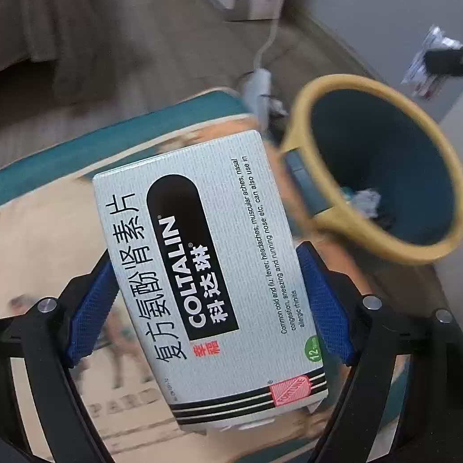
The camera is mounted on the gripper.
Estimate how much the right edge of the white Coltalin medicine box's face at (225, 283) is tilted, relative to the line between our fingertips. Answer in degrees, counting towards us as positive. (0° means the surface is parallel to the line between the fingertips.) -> -4
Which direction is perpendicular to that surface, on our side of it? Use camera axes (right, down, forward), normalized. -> x=0.15, y=0.02, z=-0.99
